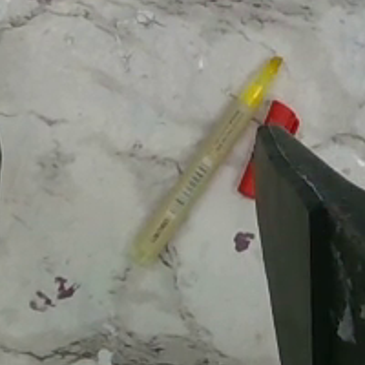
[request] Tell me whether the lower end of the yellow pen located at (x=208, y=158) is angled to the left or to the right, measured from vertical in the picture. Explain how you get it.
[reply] Ends: lower (x=137, y=263); upper (x=277, y=56)
Result: left
